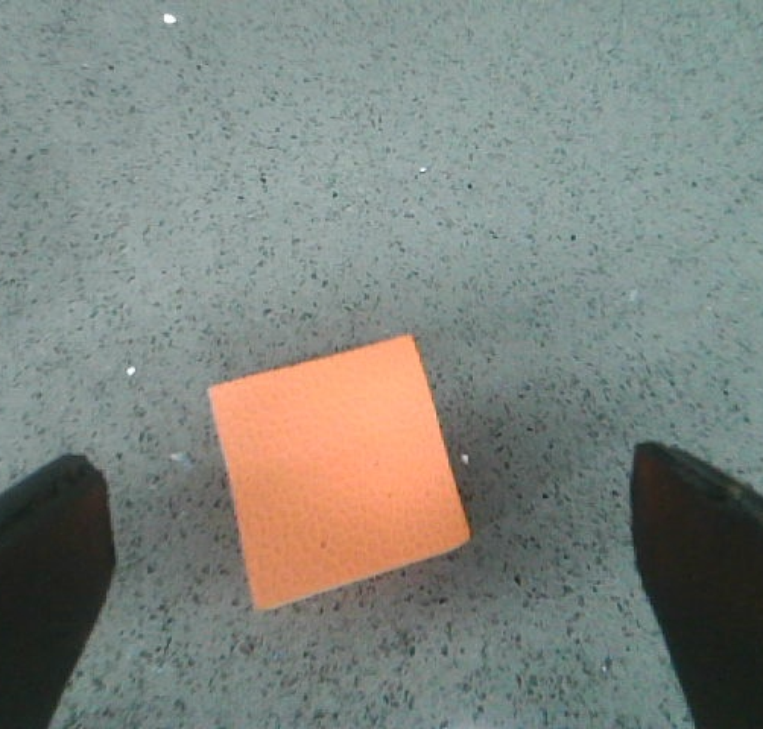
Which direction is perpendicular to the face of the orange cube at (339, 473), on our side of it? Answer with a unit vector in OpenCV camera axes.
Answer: [0.07, -0.30, -0.95]
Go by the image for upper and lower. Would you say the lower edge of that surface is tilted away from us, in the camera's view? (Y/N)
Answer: N
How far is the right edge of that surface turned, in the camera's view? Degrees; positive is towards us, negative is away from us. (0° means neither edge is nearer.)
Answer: -1
